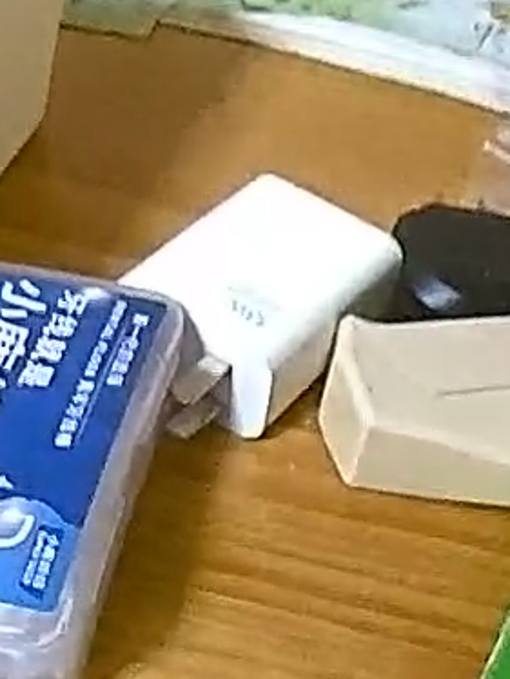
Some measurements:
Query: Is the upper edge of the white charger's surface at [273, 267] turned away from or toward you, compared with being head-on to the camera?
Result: Away from me
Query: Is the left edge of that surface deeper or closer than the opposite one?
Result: Closer
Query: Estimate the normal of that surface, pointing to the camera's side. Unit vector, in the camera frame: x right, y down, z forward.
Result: (0.11, -0.71, -0.70)
